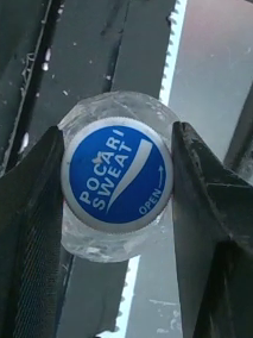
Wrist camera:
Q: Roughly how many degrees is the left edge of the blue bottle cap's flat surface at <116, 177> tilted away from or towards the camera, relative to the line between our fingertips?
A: 1 degree towards
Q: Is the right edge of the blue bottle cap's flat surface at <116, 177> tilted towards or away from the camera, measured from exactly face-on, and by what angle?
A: 1 degree away
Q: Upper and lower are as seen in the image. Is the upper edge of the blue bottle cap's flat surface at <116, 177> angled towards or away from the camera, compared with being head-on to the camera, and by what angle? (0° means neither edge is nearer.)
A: 1 degree towards
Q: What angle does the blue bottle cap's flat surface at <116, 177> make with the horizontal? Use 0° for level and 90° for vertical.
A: 39 degrees
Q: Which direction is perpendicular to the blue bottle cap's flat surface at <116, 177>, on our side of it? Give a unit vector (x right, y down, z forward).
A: (0.03, 0.01, -1.00)
